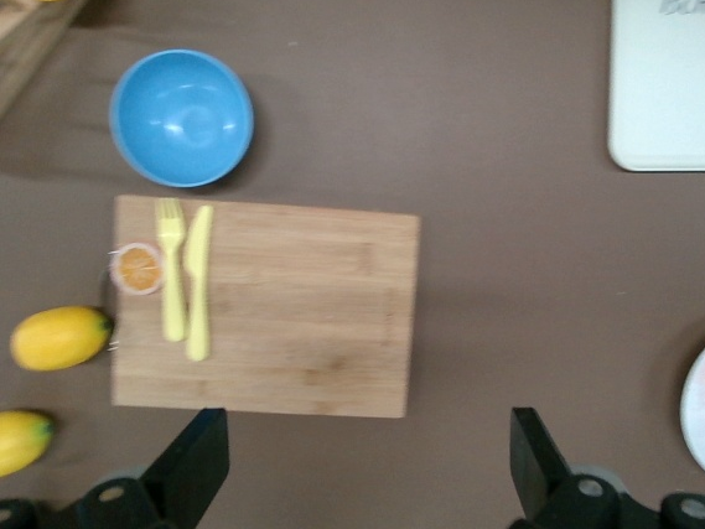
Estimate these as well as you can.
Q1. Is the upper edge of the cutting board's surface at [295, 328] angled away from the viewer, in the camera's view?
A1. no

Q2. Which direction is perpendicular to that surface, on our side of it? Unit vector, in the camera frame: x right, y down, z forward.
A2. (-0.05, 0.15, -0.99)

